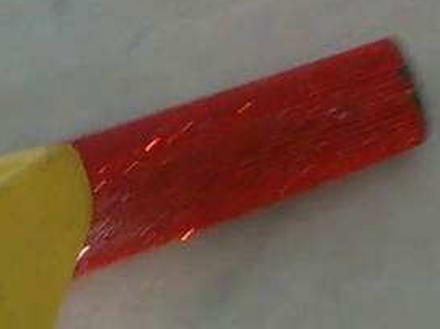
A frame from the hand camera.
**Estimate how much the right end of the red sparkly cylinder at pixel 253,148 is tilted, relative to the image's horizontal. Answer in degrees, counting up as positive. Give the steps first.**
Ends: right 416,89; left 62,215
Result: 20

